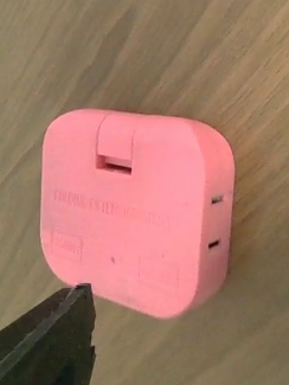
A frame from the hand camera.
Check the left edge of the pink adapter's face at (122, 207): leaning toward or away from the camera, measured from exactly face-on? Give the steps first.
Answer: Normal (right, down, forward): (-0.65, 0.11, -0.75)
Result: Away.
